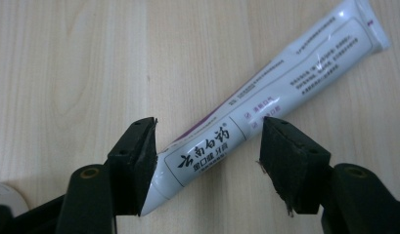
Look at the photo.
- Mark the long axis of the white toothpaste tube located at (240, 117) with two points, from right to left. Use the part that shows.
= (377, 9) and (132, 202)
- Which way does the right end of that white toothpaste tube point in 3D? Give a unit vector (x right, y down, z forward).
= [0.78, -0.59, 0.20]
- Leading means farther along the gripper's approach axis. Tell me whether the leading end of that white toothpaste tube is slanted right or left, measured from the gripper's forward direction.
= Right
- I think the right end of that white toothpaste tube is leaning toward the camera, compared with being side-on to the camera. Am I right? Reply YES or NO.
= NO
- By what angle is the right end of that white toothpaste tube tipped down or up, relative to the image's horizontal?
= 38° up
